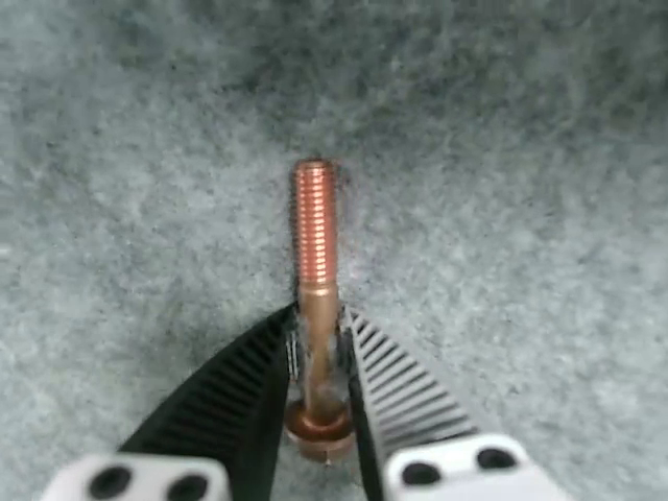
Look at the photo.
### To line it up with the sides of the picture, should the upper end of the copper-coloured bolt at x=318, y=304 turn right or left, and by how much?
Turn it right by 1°

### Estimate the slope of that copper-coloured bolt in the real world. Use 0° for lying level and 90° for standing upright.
6°

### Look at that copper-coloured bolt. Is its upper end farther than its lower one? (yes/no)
No

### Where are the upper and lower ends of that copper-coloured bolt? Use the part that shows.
x=315, y=159 and x=321, y=460

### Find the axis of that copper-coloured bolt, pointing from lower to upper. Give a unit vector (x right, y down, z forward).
[-0.01, -0.98, -0.22]

